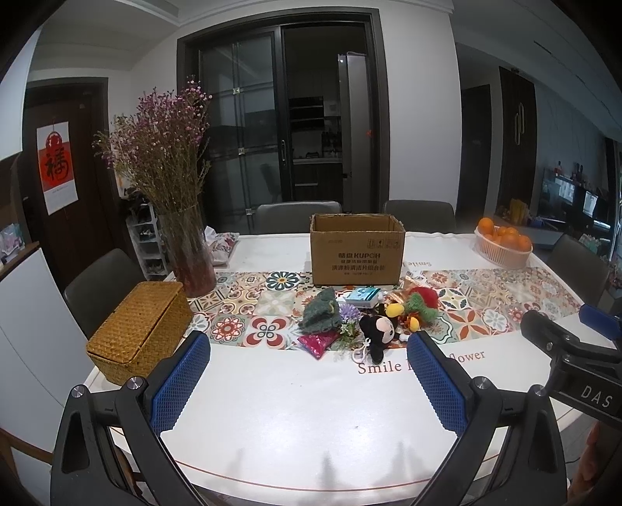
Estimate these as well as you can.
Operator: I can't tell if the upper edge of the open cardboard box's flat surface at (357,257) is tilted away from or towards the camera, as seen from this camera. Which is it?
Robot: towards the camera
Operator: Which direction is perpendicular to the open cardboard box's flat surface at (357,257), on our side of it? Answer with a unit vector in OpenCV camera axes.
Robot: [-0.08, 0.46, -0.88]
